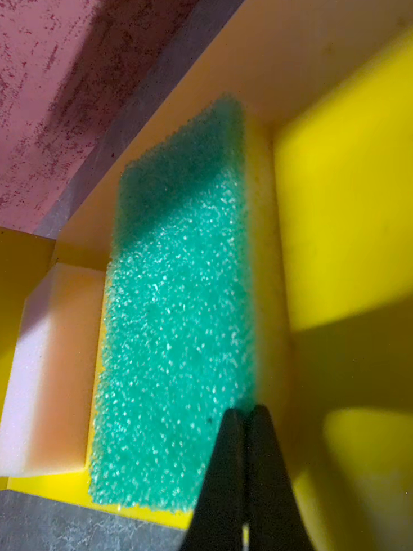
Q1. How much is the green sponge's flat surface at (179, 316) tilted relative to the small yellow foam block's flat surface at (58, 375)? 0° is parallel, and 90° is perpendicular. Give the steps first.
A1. Normal (right, down, forward): [-0.72, -0.19, -0.67]
Other normal: [0.56, -0.29, -0.78]
Result: 80°

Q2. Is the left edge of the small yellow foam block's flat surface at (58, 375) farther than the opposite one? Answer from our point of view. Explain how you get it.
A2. Normal (right, down, forward): [0.56, -0.29, -0.78]
Result: no

